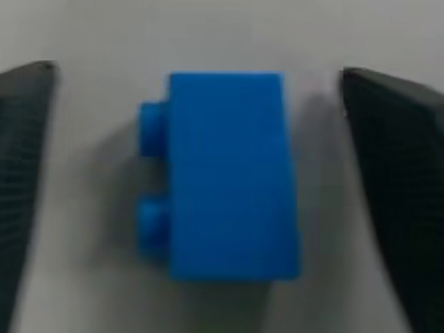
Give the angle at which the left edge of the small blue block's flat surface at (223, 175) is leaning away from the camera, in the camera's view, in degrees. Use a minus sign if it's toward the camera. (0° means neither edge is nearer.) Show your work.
Normal (right, down, forward): [0.08, -0.24, -0.97]
Result: -5
